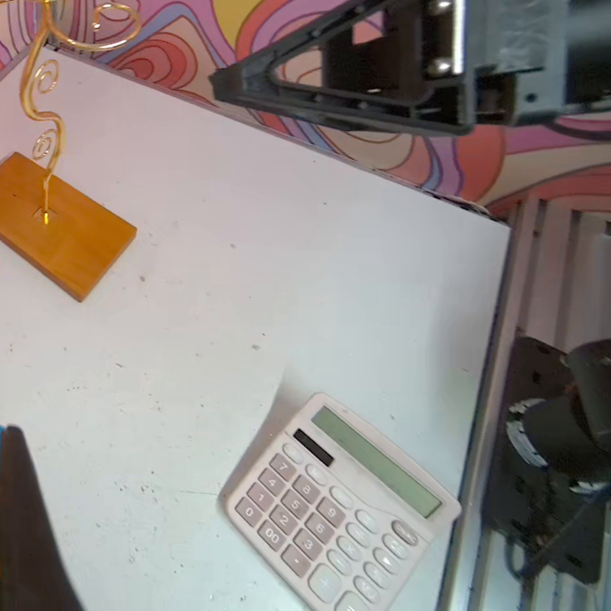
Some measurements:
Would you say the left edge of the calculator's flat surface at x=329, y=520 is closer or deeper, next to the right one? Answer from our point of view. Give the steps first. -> Normal (right, down, forward): [0.32, -0.37, -0.87]
Result: Closer
